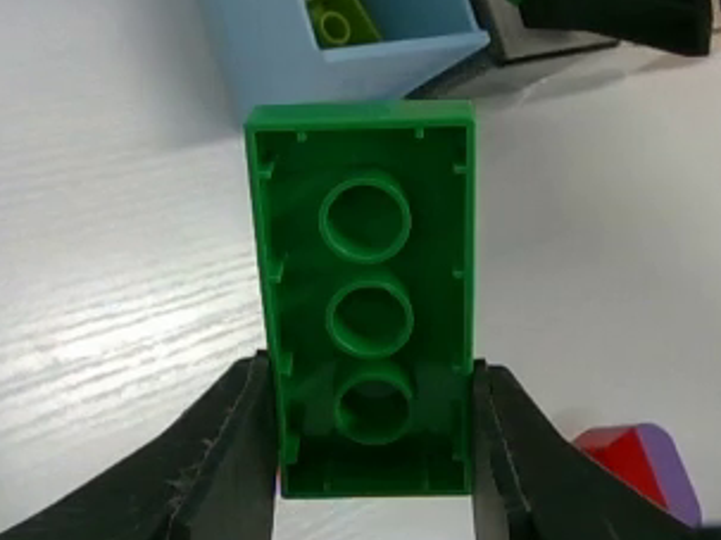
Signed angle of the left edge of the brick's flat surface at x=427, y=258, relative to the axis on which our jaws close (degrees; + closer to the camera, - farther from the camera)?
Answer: 2
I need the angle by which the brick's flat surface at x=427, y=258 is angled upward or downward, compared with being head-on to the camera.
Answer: down by 23°
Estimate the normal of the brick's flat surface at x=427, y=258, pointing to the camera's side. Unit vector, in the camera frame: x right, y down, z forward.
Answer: [-0.02, 0.40, -0.91]
